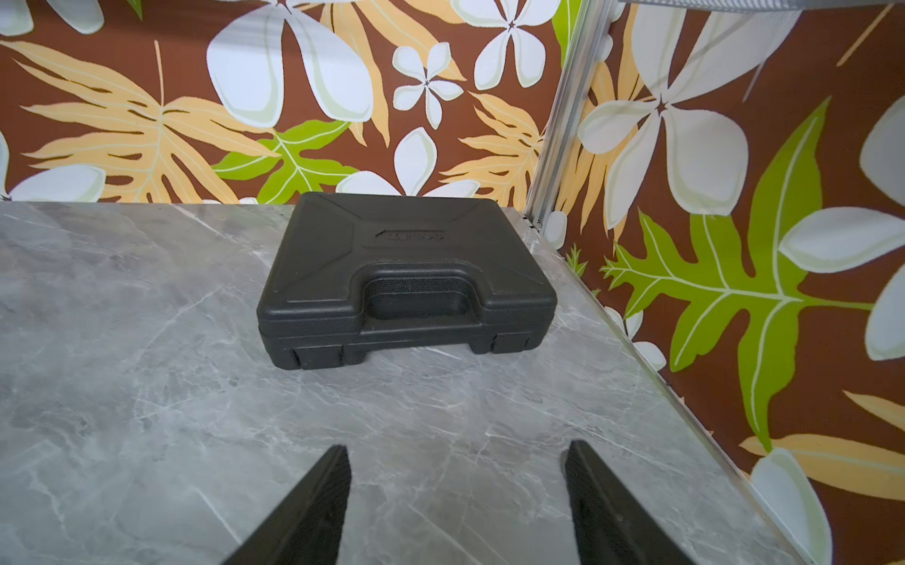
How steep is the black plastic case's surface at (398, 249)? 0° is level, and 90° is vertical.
0°
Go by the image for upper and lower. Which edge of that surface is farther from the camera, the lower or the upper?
upper
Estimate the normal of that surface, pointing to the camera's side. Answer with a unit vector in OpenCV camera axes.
(0.13, -0.79, -0.61)
